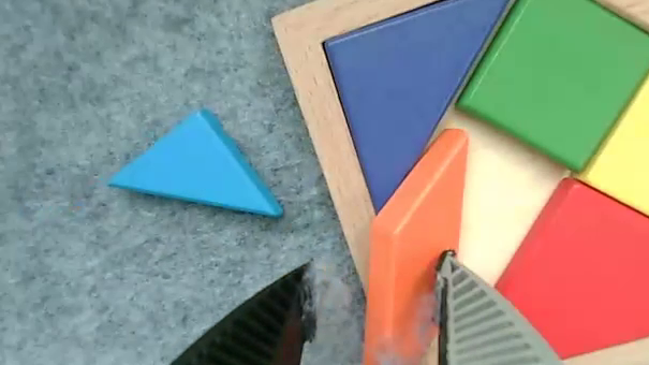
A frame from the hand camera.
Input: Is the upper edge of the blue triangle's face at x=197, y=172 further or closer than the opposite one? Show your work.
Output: Normal (right, down, forward): [-0.10, 0.16, -0.98]
Result: Closer.
